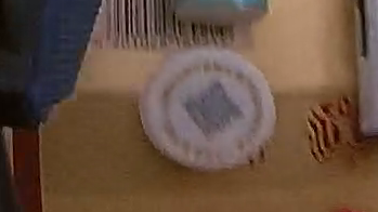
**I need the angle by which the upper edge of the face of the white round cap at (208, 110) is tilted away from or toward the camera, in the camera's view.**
3° toward the camera

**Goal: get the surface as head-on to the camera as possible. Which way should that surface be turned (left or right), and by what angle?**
turn it 11° left

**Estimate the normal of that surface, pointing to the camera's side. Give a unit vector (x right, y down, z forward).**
[0.16, 0.04, -0.99]

